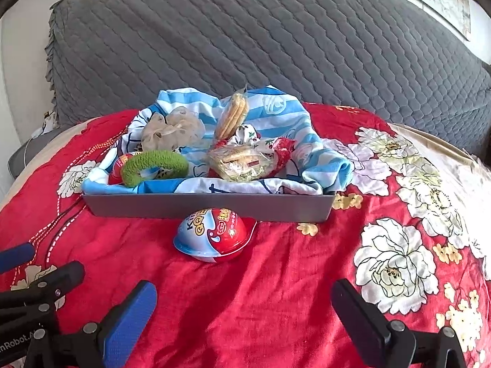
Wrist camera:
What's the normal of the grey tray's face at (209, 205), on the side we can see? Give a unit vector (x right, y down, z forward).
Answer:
[-0.07, 0.60, -0.80]
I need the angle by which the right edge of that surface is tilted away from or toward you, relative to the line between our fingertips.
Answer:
4 deg toward.
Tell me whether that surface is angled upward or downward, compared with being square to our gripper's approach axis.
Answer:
Down.
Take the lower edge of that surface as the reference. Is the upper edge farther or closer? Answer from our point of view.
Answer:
Closer.
